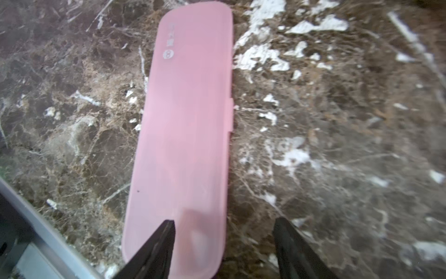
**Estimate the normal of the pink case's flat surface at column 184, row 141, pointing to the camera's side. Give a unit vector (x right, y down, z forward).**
x=-0.19, y=-0.25, z=-0.95

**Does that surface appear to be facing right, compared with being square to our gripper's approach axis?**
no

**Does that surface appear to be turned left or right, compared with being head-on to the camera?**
left

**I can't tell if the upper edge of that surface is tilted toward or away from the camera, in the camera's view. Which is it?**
away

